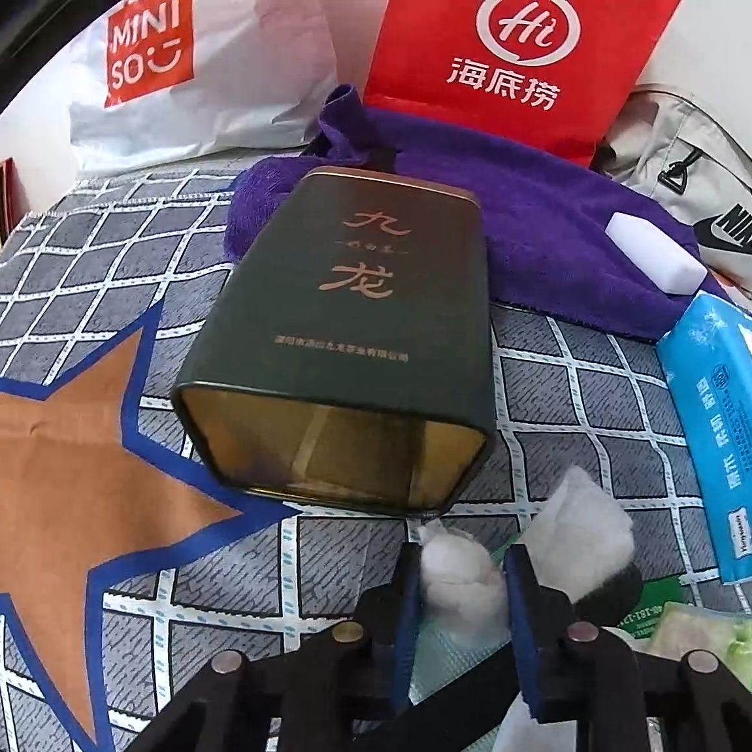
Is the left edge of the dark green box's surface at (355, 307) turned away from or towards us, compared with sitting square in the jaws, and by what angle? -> Towards us by 16°
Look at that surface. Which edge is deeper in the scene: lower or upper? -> The upper edge
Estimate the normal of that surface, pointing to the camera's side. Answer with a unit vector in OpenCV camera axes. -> [0.11, -0.61, -0.79]
